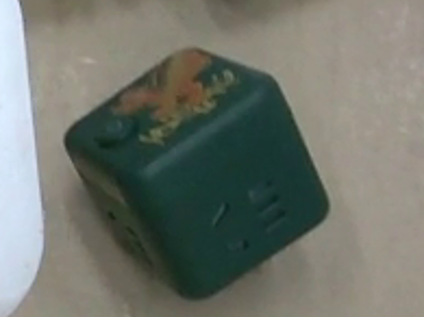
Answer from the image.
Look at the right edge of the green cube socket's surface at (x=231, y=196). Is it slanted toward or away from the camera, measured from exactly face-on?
Away.
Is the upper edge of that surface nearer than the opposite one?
Yes.
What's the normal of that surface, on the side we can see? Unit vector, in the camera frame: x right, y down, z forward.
x=0.50, y=0.28, z=-0.82
